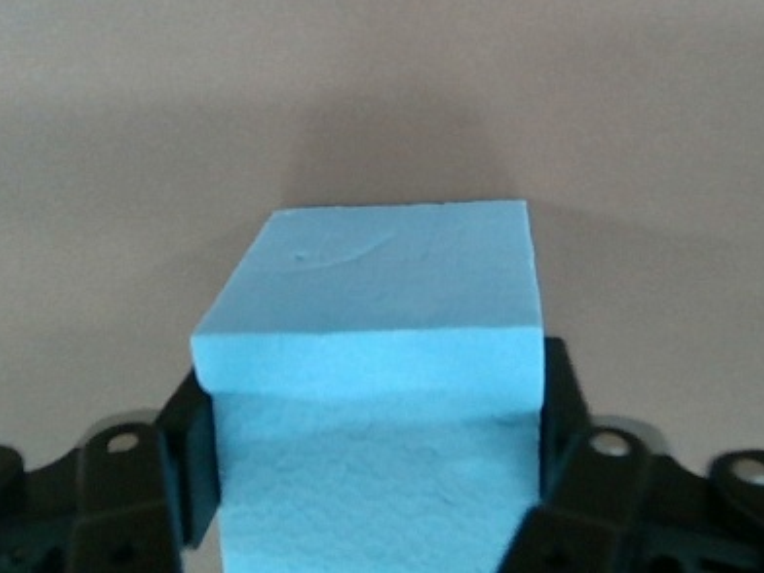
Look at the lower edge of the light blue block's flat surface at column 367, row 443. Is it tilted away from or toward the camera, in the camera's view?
Away from the camera.

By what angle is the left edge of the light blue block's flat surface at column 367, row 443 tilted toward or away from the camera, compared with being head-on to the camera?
Away from the camera by 6 degrees.

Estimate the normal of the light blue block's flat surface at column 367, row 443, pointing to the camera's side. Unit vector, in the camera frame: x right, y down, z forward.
x=-0.08, y=0.39, z=-0.92

